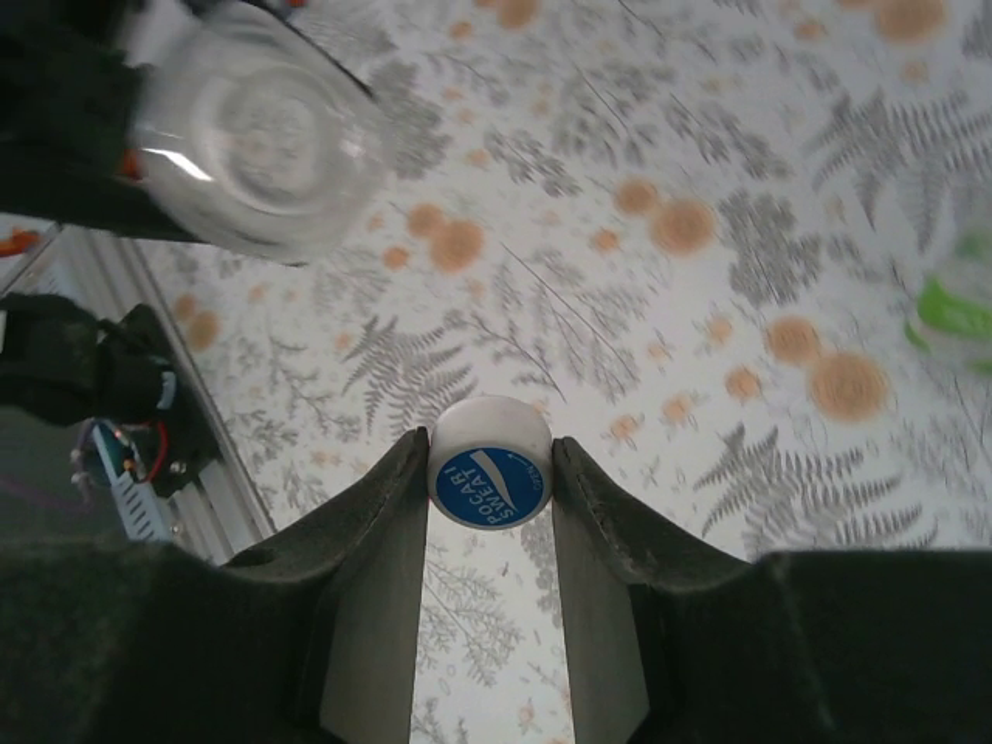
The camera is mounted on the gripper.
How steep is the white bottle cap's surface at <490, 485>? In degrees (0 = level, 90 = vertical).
53 deg
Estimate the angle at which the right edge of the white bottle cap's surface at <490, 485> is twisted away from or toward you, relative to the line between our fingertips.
1 deg toward
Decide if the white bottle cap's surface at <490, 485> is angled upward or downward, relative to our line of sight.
down
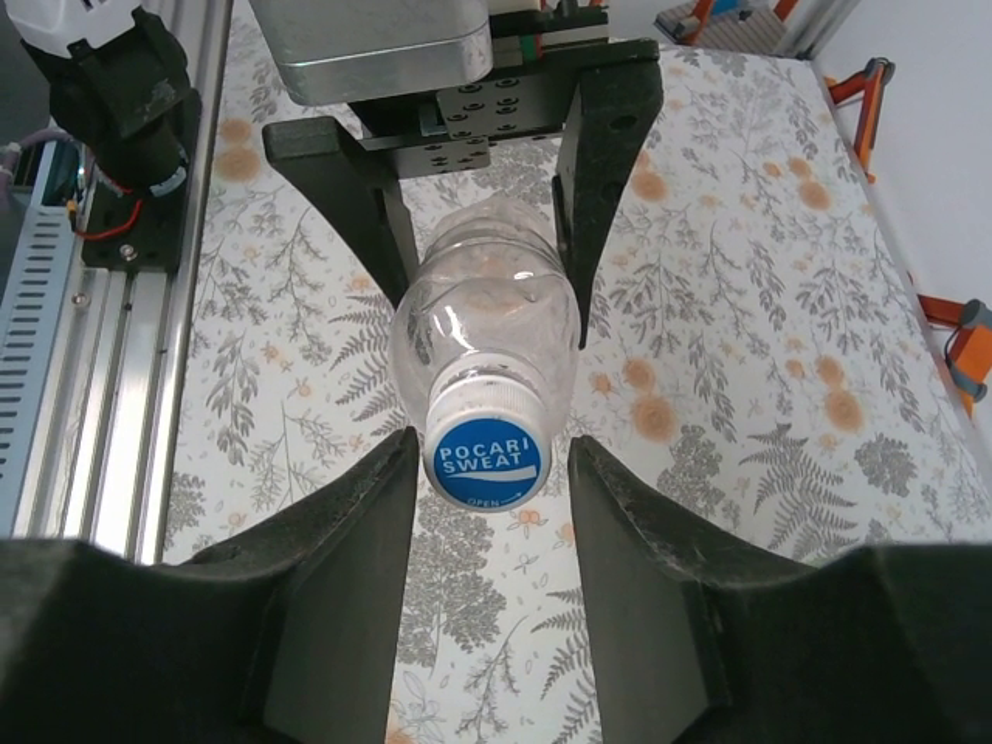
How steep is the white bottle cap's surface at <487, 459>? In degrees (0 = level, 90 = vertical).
47 deg
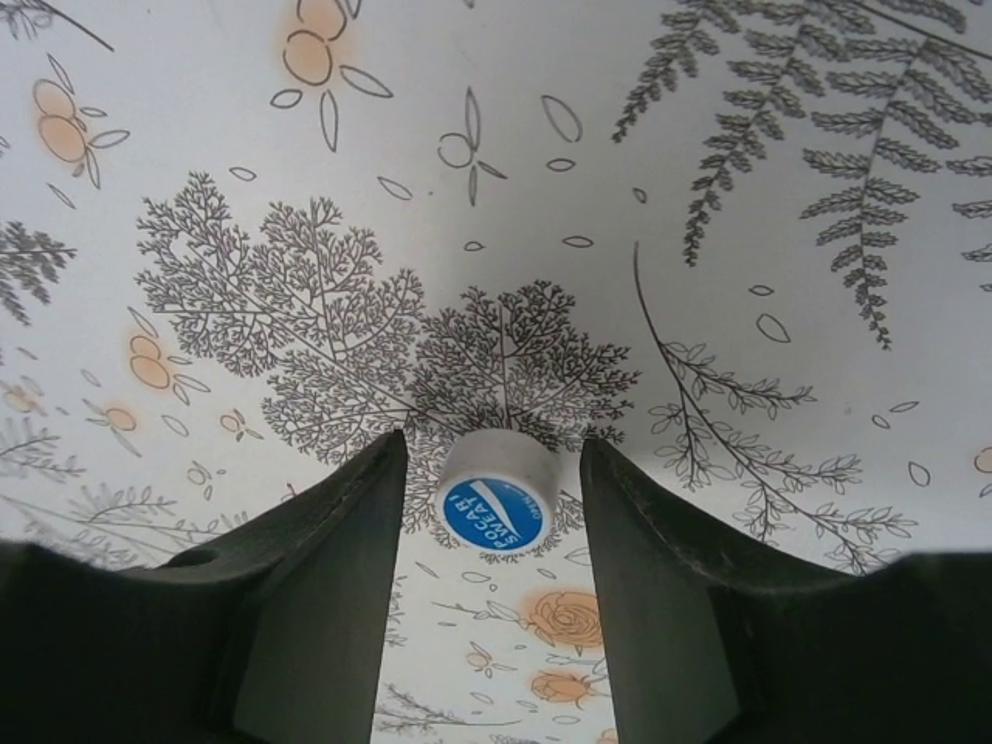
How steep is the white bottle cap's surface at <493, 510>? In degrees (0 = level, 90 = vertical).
1 deg
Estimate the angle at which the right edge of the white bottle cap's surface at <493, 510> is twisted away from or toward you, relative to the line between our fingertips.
10 deg toward
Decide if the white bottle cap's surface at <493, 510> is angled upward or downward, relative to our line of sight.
down
